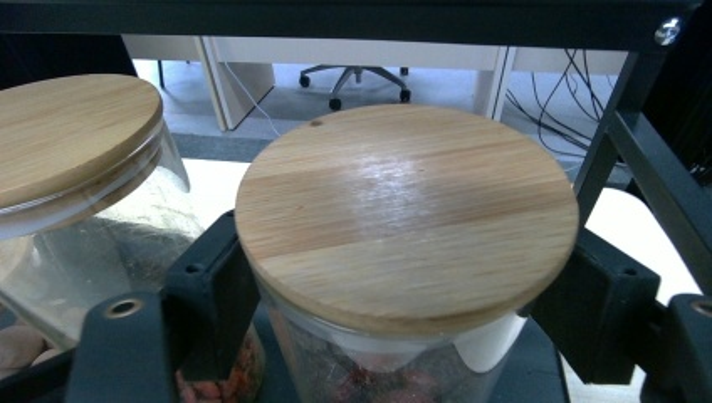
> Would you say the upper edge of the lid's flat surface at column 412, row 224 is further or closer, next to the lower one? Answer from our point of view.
further
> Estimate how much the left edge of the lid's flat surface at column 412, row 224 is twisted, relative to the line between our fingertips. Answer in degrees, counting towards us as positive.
-2
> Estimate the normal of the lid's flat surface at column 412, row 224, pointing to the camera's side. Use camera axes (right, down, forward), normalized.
[-0.03, -0.75, -0.67]
